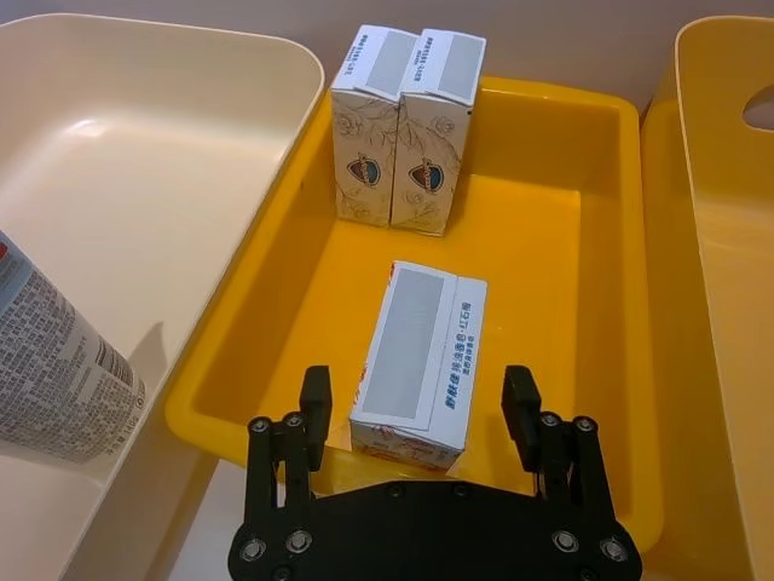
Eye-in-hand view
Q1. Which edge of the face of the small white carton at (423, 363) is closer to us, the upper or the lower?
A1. the lower edge

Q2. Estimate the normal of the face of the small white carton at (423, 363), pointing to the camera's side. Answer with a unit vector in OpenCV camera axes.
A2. x=0.04, y=-0.52, z=-0.86

